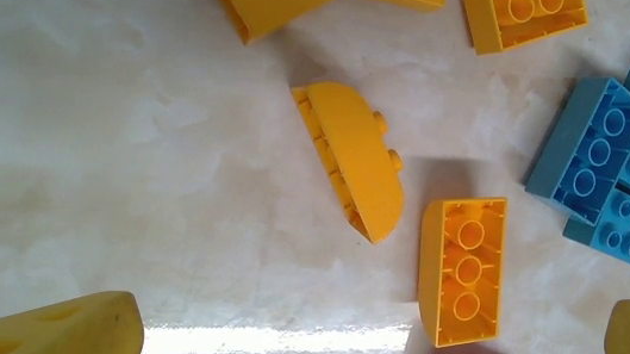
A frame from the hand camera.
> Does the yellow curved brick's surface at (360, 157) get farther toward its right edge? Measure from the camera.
Yes
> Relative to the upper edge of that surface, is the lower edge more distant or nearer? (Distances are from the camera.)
More distant
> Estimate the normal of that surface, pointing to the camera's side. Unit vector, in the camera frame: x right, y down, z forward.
[0.20, 0.17, -0.96]
